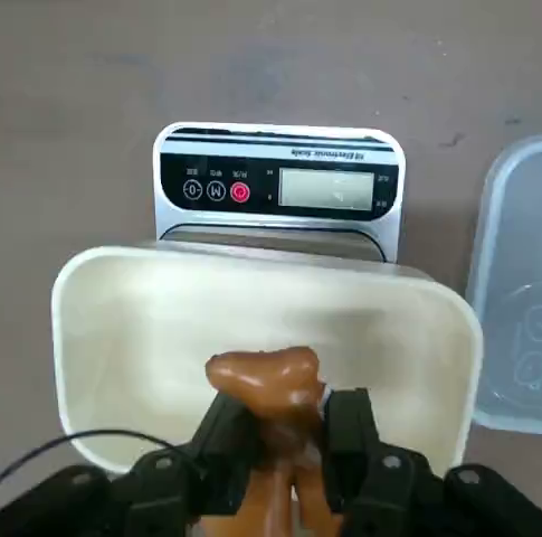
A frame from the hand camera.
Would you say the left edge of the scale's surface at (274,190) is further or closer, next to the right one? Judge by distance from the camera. further
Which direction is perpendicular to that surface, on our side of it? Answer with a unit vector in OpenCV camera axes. [-0.18, 0.20, -0.96]
